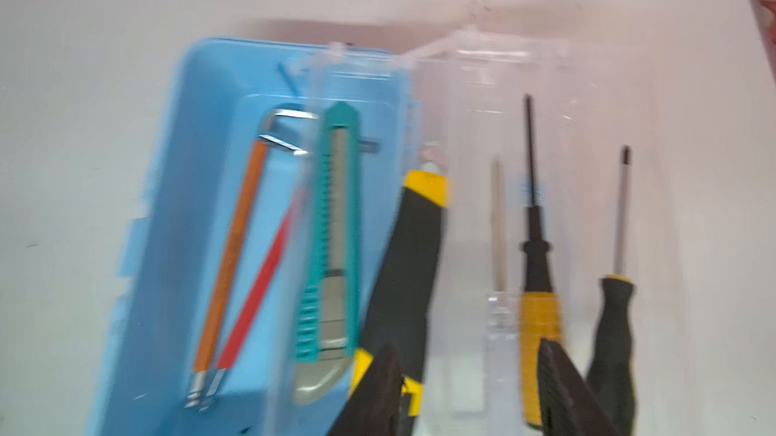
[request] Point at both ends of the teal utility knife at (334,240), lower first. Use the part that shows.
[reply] (323,402) and (343,102)
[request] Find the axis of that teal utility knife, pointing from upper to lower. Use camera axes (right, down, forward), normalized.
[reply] (-0.01, 0.98, -0.17)
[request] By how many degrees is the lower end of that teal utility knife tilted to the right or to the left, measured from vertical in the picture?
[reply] 4 degrees to the left
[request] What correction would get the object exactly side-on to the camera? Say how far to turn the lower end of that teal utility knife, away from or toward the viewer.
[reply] Turn it 8 degrees away from the viewer
